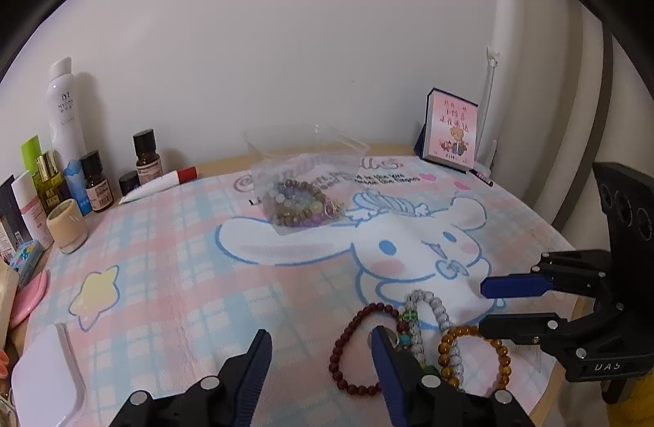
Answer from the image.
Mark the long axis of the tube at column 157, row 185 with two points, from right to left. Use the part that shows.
column 196, row 171 and column 119, row 202

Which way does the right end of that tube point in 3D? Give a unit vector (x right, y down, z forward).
[0.81, -0.28, 0.52]

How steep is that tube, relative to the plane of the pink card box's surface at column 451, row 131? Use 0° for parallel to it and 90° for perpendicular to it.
35 degrees

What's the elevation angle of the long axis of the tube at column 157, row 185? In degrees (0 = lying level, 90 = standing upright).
3 degrees

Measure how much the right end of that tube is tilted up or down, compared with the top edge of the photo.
22 degrees up

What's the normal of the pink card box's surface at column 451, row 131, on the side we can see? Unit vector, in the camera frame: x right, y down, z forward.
[-0.05, 0.07, -1.00]

